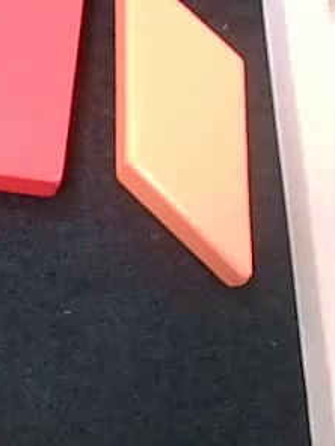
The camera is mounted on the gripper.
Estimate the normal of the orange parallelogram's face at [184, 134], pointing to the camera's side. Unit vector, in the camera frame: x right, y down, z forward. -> (0.36, -0.32, -0.88)
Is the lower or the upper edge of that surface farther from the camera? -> Upper.
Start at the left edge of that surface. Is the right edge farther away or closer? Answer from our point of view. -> Farther away.
